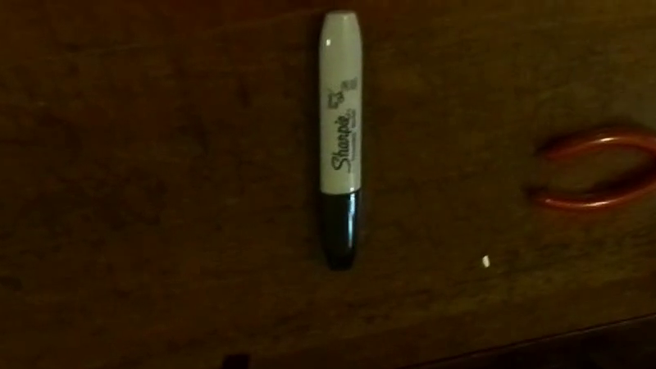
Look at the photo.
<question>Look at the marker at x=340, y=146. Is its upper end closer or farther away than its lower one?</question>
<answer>Closer</answer>
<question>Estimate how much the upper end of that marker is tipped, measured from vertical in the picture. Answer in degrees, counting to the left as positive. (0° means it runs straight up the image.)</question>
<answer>0</answer>
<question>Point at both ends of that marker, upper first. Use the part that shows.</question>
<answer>x=342, y=10 and x=339, y=269</answer>
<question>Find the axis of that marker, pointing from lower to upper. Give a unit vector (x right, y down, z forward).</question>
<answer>x=-0.01, y=-0.92, z=-0.40</answer>
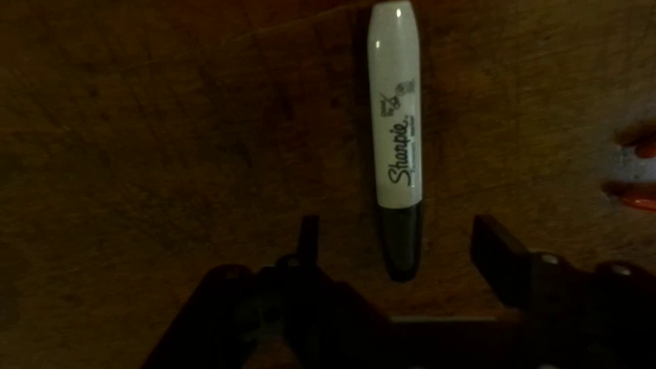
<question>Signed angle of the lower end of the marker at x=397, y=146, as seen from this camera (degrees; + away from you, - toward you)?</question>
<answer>25</answer>
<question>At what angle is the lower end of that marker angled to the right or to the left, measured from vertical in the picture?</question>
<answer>3 deg right</answer>
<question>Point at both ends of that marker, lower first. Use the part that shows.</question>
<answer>x=403, y=281 and x=390, y=1</answer>
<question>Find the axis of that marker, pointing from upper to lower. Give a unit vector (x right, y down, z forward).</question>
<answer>x=0.13, y=0.88, z=0.45</answer>
